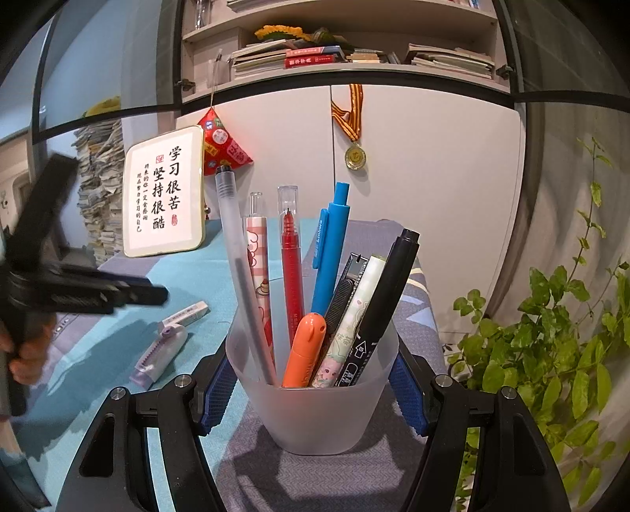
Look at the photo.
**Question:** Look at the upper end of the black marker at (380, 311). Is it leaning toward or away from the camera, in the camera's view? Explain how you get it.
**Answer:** Ends: upper (412, 230); lower (342, 388)
Axis, lower to upper (right, down, forward): x=0.30, y=-0.93, z=-0.22
Result: Toward.

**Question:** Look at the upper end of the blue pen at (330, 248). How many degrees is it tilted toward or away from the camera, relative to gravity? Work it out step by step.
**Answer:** Ends: upper (339, 182); lower (319, 315)
Axis, lower to upper (right, down, forward): x=0.13, y=-0.96, z=-0.25
Up: x=-0.05, y=-0.88, z=-0.47
Result: Away by 14°.

